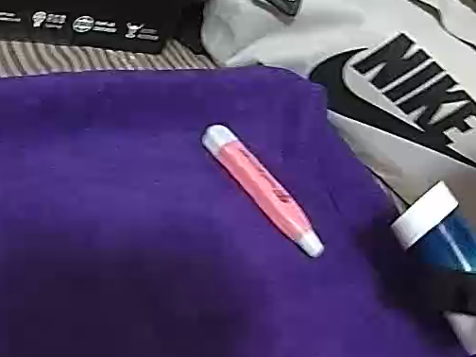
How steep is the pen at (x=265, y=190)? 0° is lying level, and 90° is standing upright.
1°
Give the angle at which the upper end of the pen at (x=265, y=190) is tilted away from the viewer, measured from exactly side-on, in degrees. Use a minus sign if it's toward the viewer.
12
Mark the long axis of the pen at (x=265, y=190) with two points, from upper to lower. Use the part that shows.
(x=207, y=128) and (x=320, y=255)
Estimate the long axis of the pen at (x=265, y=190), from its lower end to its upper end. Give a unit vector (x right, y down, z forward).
(-0.66, -0.70, 0.25)
